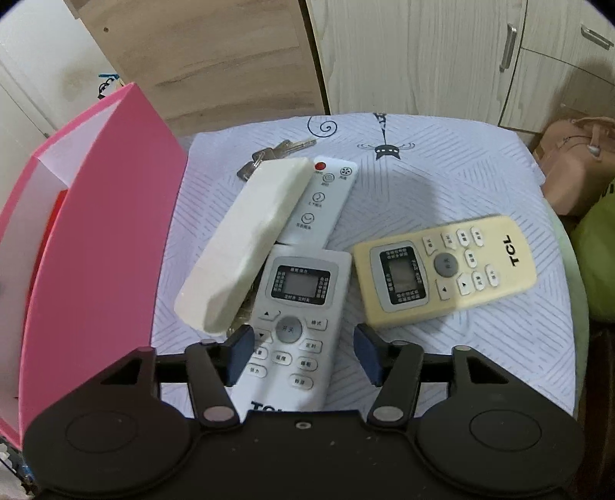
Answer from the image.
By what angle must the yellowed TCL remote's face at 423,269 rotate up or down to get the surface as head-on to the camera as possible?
Turn it down by 22°.

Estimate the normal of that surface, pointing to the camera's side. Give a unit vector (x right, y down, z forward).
[-0.21, -0.44, -0.88]

